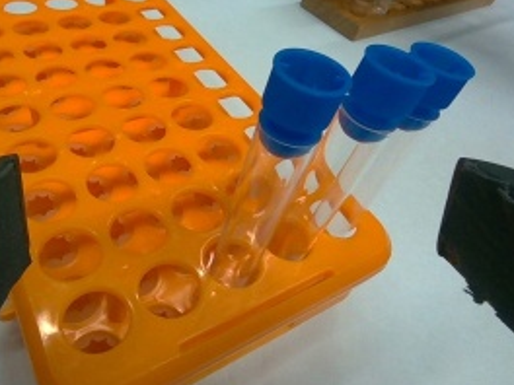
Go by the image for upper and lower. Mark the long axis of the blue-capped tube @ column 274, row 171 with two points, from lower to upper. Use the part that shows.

column 228, row 286 and column 320, row 54

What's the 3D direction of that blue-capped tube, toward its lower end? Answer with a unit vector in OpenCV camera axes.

x=-0.22, y=0.59, z=0.77

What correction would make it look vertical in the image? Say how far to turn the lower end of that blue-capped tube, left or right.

turn it 22 deg right

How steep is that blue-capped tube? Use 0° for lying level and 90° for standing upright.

86 deg

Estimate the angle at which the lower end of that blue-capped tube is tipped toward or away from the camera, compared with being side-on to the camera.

52 deg away from the camera

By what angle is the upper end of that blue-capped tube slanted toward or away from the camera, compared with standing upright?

4 deg toward the camera

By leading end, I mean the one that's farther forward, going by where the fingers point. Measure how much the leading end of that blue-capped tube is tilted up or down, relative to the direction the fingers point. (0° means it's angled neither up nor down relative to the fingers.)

59 deg down

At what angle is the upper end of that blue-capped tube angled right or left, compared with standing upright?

0 deg

